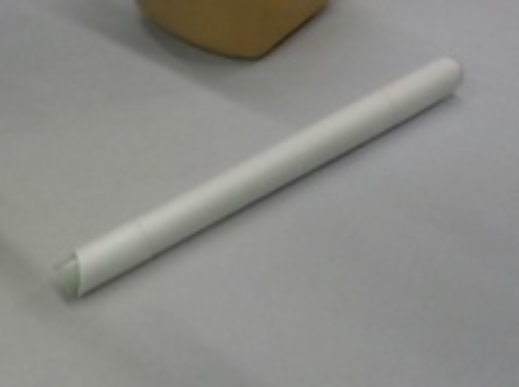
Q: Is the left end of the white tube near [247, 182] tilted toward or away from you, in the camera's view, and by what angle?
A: toward by 22°
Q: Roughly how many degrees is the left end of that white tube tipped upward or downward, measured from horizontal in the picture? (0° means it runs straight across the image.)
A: down by 28°
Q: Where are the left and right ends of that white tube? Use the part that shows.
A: [59, 284] and [460, 68]
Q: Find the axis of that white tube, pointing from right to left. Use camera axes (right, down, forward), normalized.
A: (-0.83, 0.44, -0.33)
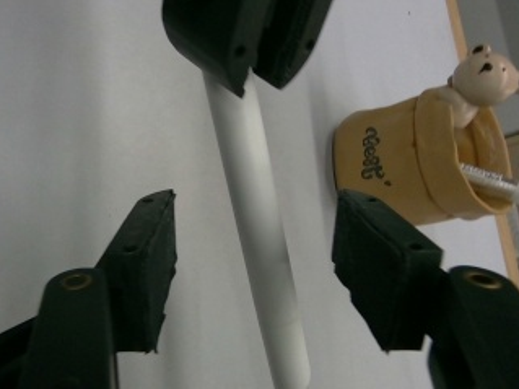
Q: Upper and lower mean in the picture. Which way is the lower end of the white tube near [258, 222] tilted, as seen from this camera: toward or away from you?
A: away
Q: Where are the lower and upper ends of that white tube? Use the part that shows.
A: [294, 388] and [226, 69]
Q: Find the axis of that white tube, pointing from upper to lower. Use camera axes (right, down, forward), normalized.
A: (0.20, 0.95, 0.25)
